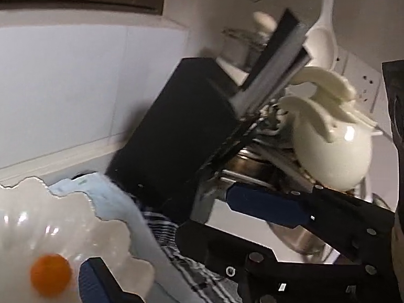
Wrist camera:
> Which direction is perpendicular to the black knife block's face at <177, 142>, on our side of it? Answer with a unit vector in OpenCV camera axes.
[-0.49, 0.23, -0.84]
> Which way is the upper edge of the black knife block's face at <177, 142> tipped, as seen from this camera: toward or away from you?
toward
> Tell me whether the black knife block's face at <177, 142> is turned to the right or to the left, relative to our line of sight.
left
